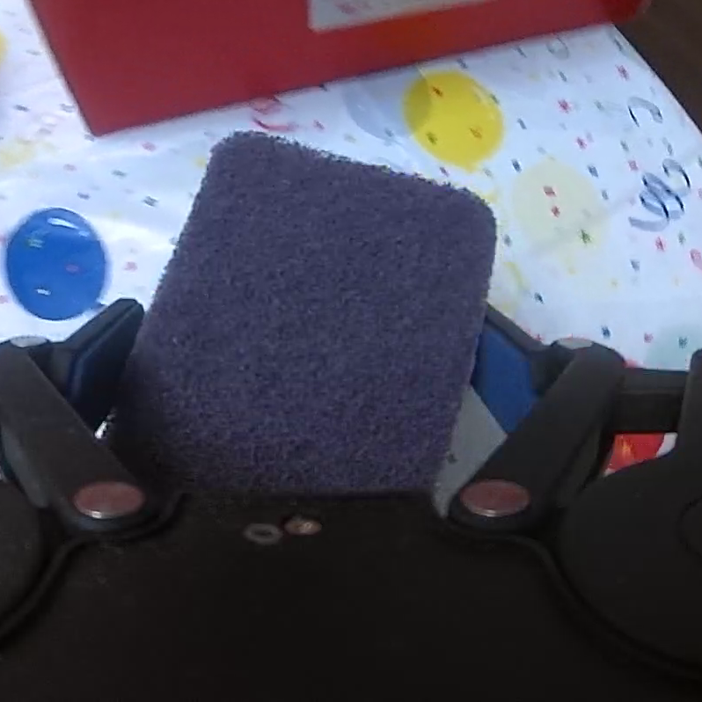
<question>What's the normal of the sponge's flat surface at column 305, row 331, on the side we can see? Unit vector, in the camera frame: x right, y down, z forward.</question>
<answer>(0.13, -0.19, -0.97)</answer>
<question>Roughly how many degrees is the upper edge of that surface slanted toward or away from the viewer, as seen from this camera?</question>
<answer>away by 13 deg</answer>
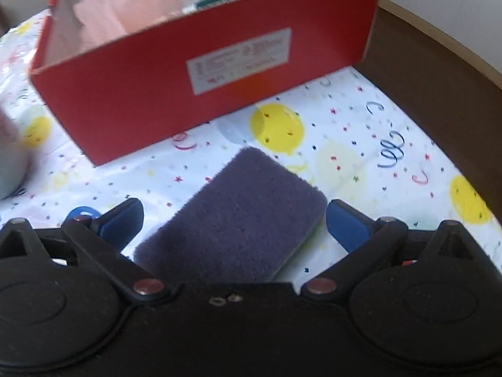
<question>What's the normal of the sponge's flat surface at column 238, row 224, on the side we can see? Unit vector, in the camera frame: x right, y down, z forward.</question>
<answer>(-0.05, -0.45, -0.89)</answer>
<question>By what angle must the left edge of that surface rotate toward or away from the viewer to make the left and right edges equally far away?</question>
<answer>turn it toward the viewer by 5 deg</answer>
